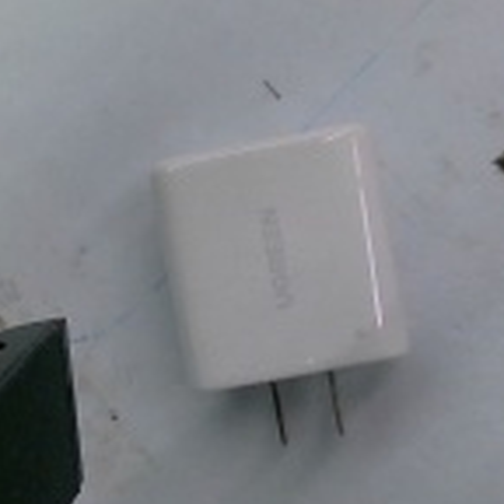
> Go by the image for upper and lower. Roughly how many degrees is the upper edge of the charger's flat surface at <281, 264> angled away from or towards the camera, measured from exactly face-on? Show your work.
Normal (right, down, forward): (-0.10, -0.09, -0.99)
Result: 4° away
